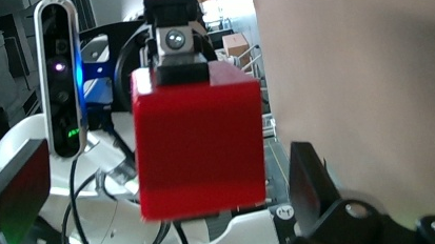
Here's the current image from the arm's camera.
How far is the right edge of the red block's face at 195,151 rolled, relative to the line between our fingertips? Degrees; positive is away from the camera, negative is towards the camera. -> 4
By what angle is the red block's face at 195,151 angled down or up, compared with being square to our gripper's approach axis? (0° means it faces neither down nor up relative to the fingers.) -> 2° up
